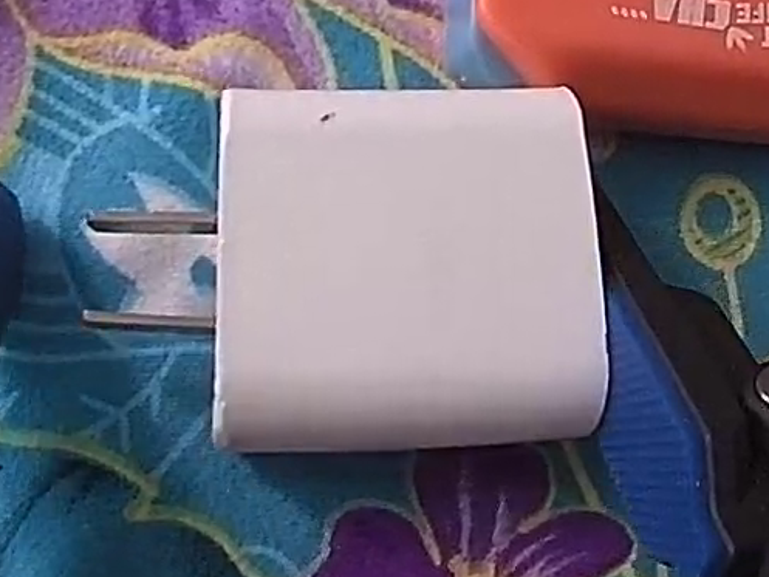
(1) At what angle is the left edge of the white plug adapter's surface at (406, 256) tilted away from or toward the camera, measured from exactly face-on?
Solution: 6° toward the camera
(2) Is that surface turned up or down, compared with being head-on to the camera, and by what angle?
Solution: 12° up
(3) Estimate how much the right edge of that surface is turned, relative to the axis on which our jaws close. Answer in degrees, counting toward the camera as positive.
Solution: 3
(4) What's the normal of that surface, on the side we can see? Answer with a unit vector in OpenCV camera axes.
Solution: x=0.08, y=-0.18, z=-0.98
